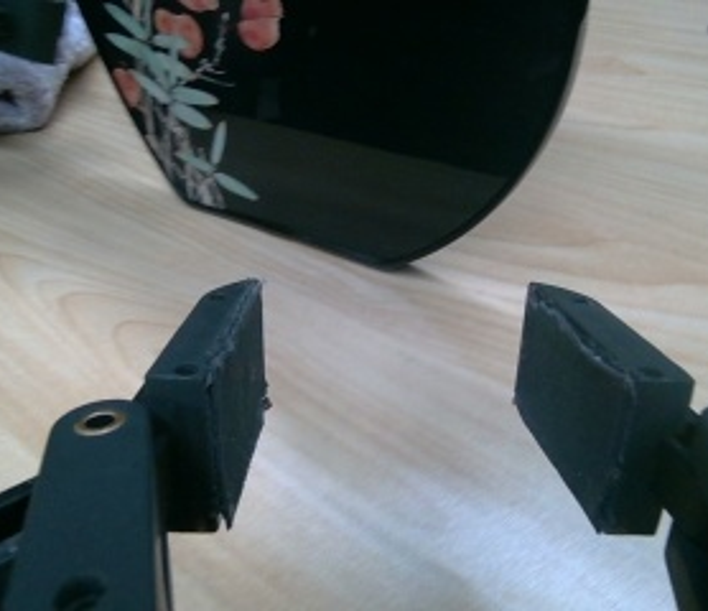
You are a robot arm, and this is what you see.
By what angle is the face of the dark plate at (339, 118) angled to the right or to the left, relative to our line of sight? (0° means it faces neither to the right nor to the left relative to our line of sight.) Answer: 34° left.
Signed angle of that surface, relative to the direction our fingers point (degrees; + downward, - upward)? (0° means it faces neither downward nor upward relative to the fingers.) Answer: 25
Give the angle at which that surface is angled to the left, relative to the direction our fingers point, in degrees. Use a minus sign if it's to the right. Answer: 34
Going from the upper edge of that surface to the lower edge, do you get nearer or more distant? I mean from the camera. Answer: More distant.
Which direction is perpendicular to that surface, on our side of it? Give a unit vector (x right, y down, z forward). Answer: [-0.51, 0.58, -0.64]
